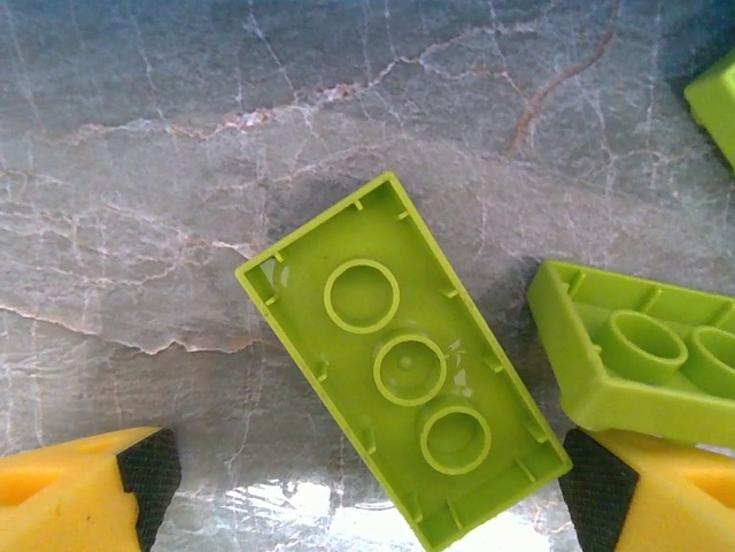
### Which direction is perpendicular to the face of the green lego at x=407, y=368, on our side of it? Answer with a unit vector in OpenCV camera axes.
x=0.03, y=0.08, z=-1.00

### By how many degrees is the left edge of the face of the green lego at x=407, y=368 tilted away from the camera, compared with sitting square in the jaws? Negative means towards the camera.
-2

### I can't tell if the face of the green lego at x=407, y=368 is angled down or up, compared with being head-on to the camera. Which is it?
down

